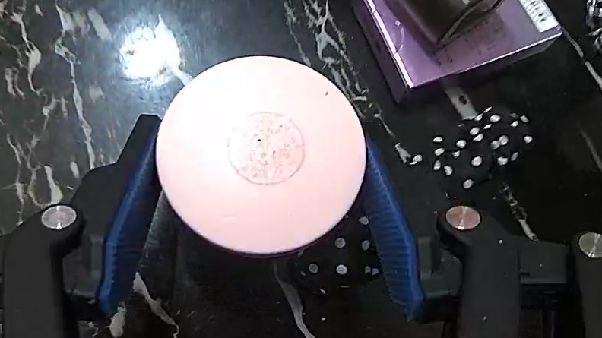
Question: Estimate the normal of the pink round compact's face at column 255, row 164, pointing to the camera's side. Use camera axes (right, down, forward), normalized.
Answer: x=0.13, y=-0.23, z=-0.96

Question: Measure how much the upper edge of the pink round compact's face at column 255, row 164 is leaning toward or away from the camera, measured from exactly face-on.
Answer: away from the camera by 14 degrees

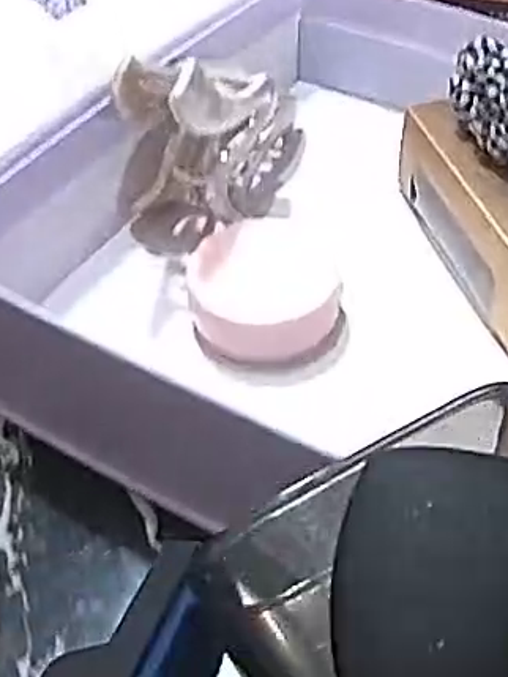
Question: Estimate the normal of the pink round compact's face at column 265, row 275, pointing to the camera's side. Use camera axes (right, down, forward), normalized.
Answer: x=-0.03, y=-0.69, z=-0.72

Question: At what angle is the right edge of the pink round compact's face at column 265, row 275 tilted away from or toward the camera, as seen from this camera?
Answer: toward the camera by 1 degree

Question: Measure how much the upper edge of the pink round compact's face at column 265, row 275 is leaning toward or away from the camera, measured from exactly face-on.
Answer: away from the camera by 47 degrees

